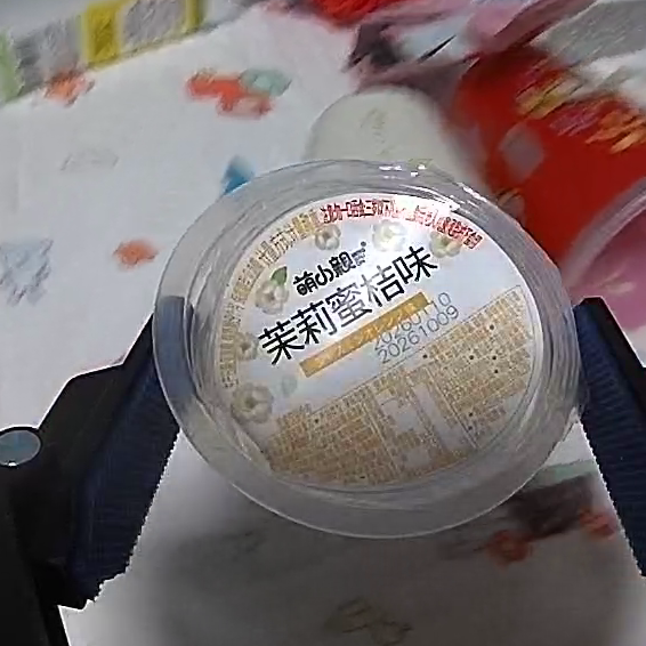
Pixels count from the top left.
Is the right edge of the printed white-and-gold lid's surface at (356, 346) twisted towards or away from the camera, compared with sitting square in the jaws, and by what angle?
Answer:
0°
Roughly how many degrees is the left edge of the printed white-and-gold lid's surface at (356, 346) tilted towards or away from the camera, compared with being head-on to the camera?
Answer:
away from the camera by 1°
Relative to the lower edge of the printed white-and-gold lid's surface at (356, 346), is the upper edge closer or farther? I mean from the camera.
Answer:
farther
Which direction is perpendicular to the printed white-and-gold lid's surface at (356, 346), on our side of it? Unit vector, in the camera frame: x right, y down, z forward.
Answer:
[-0.06, -0.24, -0.97]
